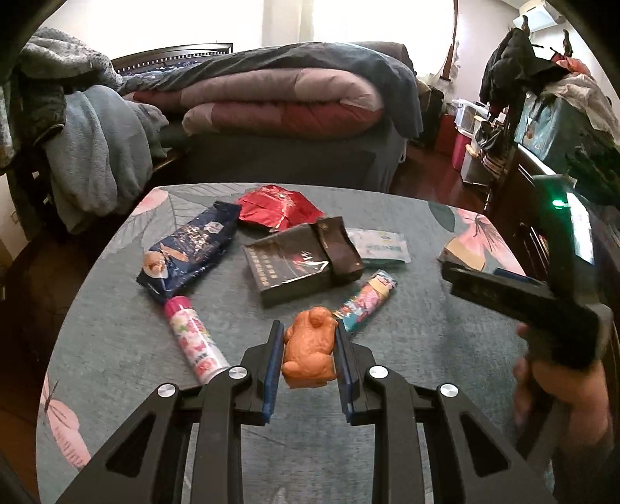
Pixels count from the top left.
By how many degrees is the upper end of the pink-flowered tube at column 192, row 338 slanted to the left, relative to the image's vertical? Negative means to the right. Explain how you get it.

Ends: upper column 170, row 297; lower column 216, row 377
Result: 30

